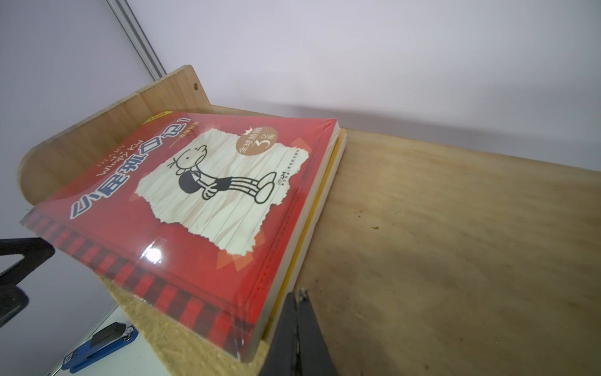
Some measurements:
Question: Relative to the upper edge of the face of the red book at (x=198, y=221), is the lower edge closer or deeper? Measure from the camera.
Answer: closer

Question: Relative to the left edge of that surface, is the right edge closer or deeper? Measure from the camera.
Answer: closer

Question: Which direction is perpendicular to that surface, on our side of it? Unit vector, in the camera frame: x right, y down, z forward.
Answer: x=-0.17, y=-0.67, z=-0.72

